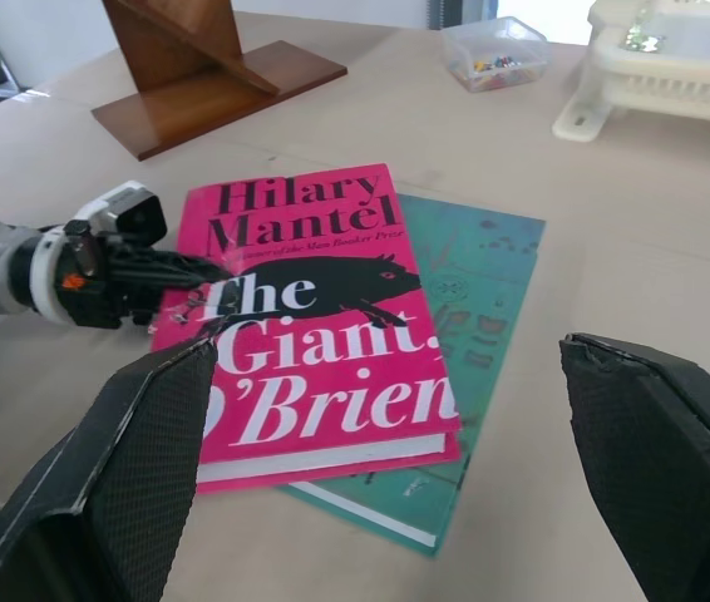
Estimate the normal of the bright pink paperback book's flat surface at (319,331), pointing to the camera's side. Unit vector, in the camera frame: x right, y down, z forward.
(-0.11, -0.68, -0.73)

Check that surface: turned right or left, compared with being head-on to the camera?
Left.

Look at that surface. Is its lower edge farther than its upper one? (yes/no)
No.

